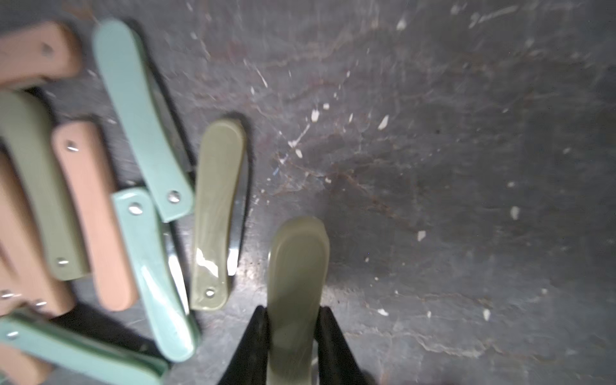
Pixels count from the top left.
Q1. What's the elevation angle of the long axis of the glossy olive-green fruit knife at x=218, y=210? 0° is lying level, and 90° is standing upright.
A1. 0 degrees

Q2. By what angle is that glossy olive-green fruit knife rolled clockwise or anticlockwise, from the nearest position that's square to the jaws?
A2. 9 degrees clockwise

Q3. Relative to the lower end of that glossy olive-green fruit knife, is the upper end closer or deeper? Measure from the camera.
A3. closer

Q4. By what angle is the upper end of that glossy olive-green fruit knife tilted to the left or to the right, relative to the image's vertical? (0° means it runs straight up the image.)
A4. 6 degrees to the right

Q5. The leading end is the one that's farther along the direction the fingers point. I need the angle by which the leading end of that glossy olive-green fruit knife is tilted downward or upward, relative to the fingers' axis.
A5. 71 degrees upward

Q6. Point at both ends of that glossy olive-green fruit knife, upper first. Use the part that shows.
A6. x=227, y=118 and x=208, y=310

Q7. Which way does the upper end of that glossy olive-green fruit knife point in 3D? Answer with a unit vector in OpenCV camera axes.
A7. [0.15, -0.98, -0.12]

